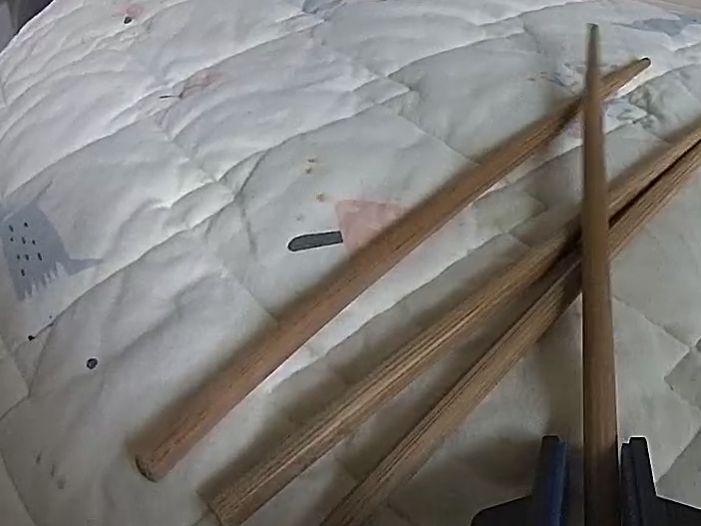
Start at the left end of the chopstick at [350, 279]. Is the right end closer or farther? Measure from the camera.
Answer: Farther
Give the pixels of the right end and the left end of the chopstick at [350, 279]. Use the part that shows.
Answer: [578, 103] and [143, 473]
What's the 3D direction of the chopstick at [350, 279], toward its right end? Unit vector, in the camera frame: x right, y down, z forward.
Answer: x=0.69, y=-0.55, z=0.46
